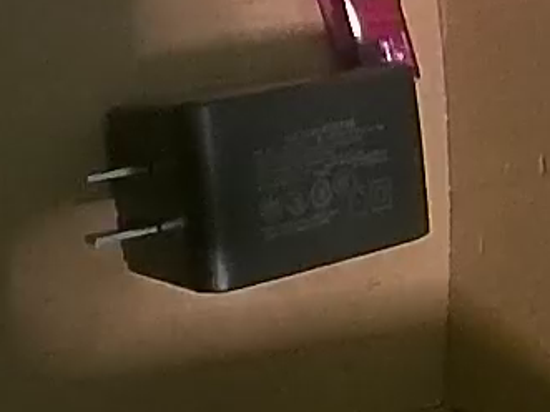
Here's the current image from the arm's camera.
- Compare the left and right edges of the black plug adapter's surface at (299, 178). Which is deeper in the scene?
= The right edge.
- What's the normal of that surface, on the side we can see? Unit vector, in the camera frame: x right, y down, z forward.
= (0.56, 0.06, -0.83)
